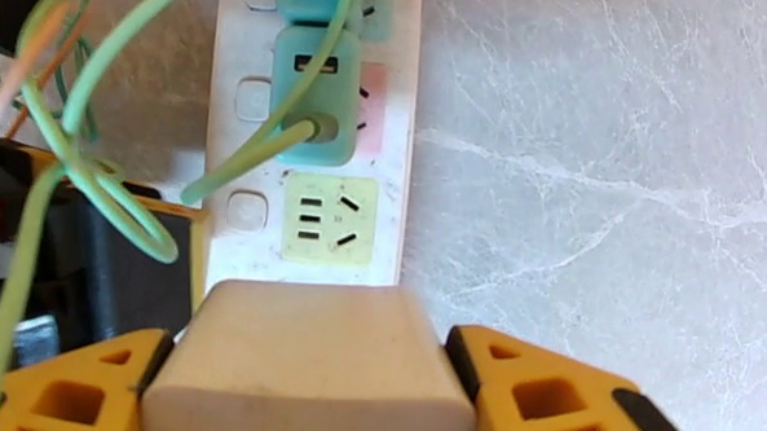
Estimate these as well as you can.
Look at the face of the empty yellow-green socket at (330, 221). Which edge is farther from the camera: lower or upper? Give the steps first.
Normal (right, down, forward): [-0.02, 0.14, -0.99]
Result: Lower.
